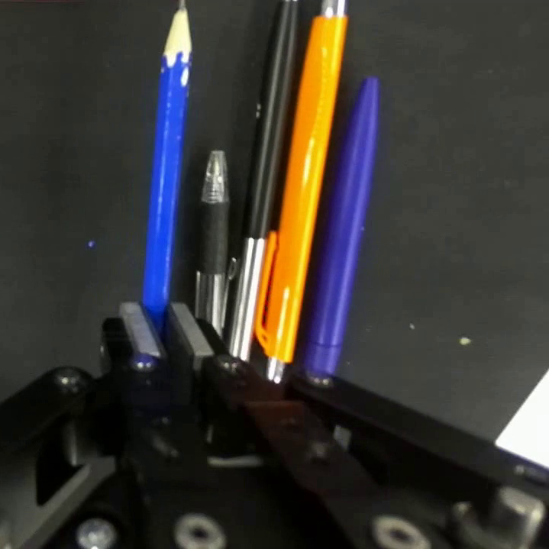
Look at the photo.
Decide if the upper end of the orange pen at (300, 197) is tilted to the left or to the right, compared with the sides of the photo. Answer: to the right
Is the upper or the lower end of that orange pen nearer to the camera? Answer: the upper end
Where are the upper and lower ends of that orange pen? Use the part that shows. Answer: (333, 11) and (271, 360)
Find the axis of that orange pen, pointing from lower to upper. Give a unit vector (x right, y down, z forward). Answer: [0.15, -0.95, -0.29]
